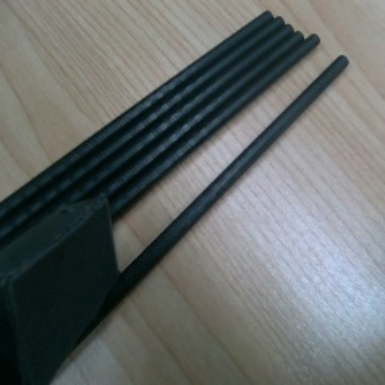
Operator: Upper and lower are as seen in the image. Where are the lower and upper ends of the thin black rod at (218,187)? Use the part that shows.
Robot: (84,325) and (346,58)
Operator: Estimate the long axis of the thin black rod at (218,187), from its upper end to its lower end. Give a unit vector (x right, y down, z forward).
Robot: [-0.70, 0.70, -0.14]
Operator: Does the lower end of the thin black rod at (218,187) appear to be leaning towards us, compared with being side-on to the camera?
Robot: Yes.
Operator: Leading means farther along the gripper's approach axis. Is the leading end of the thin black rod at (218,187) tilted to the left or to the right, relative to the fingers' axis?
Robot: Right.
